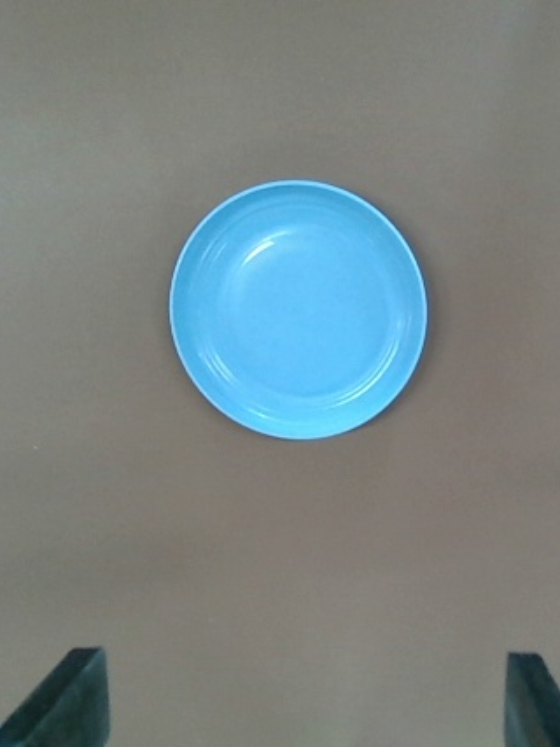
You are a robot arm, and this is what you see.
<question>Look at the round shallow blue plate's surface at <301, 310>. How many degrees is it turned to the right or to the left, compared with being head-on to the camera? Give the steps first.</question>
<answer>Normal (right, down, forward): (-0.15, 0.20, -0.97)
Result: 7° left.</answer>
